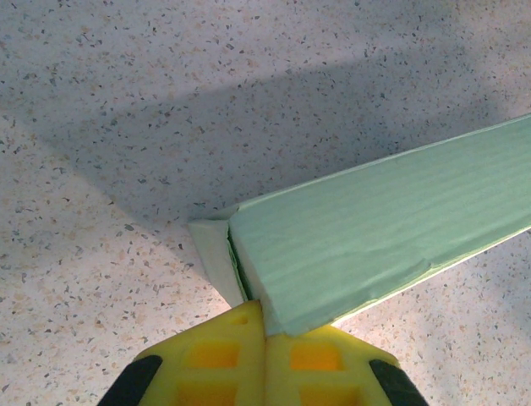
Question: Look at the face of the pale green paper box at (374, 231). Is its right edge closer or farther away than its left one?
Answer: Farther away

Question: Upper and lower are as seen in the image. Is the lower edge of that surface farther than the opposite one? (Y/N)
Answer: N

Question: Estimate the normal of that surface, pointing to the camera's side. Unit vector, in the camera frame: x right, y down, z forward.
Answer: (0.17, -0.52, -0.84)

